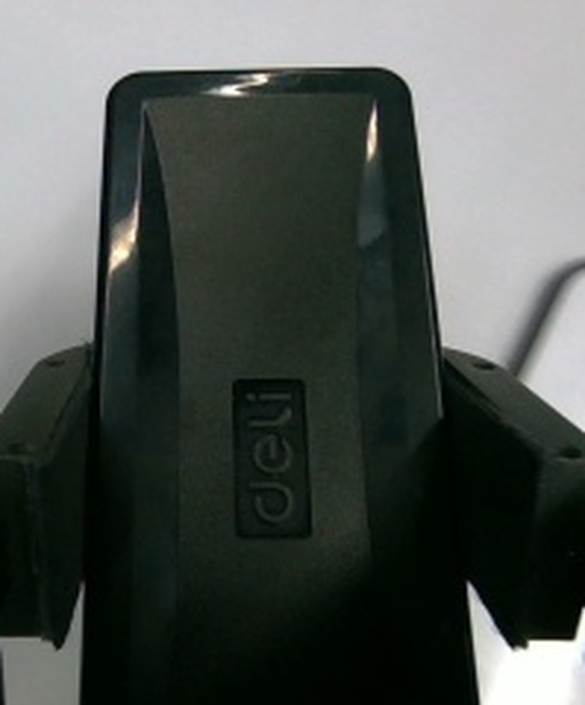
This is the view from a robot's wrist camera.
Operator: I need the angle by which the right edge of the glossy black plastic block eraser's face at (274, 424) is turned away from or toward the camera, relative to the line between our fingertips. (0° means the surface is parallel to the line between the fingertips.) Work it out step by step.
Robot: Normal (right, down, forward): [0.13, -0.31, -0.94]
Line between the fingertips: [0.99, 0.00, 0.13]
Result: 0°
